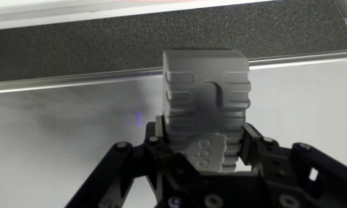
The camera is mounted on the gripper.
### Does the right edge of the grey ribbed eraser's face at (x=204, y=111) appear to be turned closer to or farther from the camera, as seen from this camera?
Farther from the camera

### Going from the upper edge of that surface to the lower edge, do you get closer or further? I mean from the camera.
Further

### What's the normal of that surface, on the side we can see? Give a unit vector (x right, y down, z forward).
[0.11, 0.29, -0.95]

